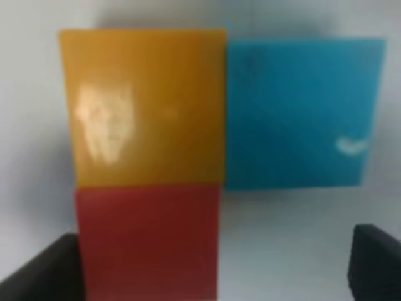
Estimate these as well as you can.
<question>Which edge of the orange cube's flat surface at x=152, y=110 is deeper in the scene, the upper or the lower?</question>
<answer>the lower edge</answer>
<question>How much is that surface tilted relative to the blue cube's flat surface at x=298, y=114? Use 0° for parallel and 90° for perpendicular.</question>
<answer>0 degrees</answer>
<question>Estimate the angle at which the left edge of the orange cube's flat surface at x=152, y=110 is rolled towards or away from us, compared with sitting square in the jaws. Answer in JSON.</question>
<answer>{"direction": "towards", "degrees": 3}</answer>
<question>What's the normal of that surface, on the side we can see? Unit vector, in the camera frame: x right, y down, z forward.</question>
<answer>[0.09, 0.27, -0.96]</answer>
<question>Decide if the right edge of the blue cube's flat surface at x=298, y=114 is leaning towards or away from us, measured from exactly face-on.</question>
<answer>away</answer>
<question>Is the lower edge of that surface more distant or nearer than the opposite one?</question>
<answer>more distant</answer>
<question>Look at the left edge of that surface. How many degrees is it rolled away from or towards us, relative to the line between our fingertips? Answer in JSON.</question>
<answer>{"direction": "towards", "degrees": 3}</answer>
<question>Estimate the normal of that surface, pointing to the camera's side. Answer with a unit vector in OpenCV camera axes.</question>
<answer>[0.09, 0.27, -0.96]</answer>
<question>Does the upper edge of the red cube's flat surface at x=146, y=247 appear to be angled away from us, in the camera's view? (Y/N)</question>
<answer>N</answer>
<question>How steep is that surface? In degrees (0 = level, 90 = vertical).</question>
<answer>2 degrees</answer>
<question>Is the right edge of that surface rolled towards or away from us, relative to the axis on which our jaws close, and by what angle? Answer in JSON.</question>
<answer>{"direction": "away", "degrees": 3}</answer>
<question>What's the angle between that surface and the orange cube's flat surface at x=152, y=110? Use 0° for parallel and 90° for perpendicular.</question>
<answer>2 degrees</answer>
